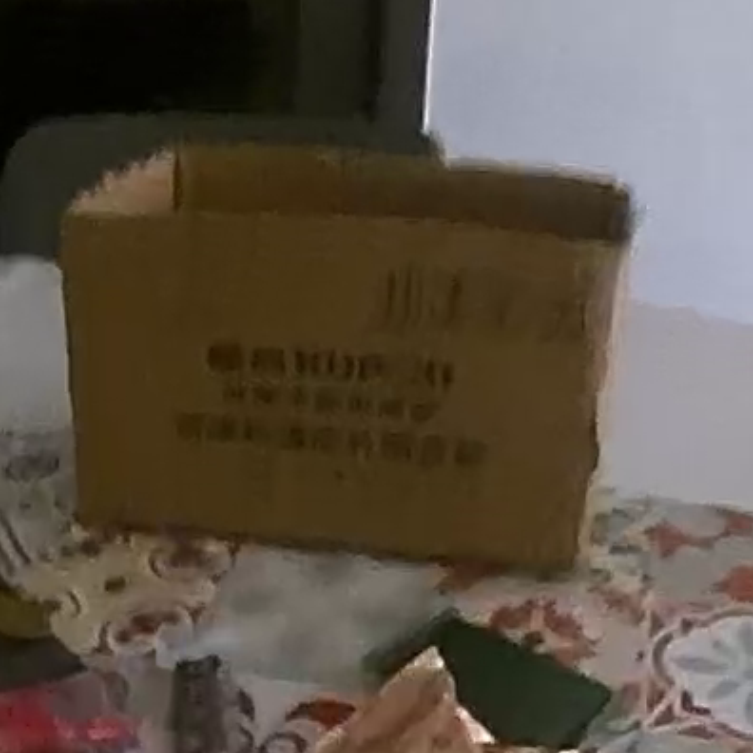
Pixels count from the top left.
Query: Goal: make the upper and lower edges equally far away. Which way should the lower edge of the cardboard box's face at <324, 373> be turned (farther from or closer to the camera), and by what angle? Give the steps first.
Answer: Normal (right, down, forward): x=-0.19, y=0.37, z=-0.91
Result: Turn it closer to the camera by 23 degrees
